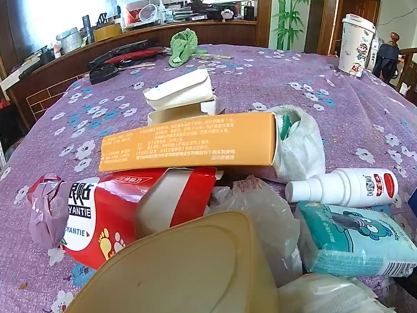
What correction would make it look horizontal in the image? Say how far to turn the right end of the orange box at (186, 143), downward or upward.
turn it down by 6 degrees
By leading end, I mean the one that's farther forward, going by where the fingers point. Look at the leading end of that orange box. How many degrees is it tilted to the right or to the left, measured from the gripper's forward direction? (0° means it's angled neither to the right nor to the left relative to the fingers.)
left by 73 degrees
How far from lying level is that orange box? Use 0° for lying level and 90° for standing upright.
12 degrees
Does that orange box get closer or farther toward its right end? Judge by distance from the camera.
closer
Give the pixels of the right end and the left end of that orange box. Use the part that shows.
(276, 139) and (97, 157)
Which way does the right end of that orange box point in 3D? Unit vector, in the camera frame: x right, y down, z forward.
x=0.94, y=-0.05, z=-0.33
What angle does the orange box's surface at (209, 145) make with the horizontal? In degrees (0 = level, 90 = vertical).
36 degrees
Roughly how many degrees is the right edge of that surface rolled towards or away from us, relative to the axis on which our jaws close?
towards by 16 degrees
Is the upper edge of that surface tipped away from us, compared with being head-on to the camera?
yes
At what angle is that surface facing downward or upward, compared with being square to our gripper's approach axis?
up by 15 degrees
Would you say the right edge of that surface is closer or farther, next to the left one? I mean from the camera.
closer
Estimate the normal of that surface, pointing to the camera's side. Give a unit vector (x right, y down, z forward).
x=-0.32, y=-0.30, z=-0.90
